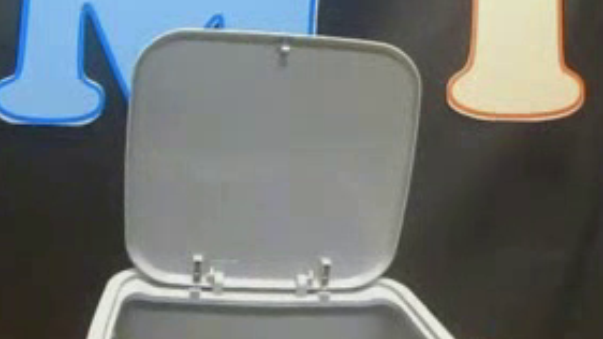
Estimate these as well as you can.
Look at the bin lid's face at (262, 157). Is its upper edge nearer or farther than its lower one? nearer
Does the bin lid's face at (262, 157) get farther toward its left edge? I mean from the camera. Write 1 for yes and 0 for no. 0
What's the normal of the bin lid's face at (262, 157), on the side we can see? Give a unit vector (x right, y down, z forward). [0.18, 0.37, -0.91]
